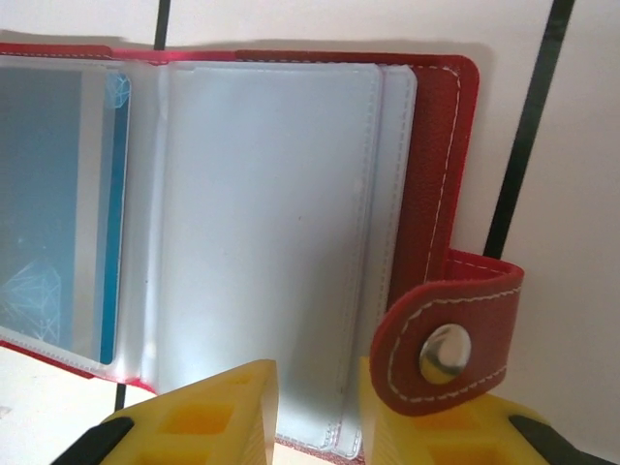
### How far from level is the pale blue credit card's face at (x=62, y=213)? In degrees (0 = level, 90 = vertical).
1°

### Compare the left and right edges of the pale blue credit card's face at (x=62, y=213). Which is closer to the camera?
right

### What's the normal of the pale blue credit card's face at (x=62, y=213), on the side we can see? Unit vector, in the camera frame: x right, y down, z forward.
x=-0.31, y=0.09, z=-0.94

